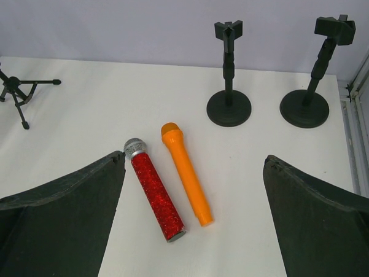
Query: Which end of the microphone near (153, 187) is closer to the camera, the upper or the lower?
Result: lower
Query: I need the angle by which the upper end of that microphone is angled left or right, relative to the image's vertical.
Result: 26° left
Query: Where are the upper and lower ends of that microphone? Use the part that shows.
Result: (130, 139) and (178, 238)
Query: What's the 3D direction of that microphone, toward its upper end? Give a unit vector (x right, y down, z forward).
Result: x=-0.47, y=-0.73, z=0.51
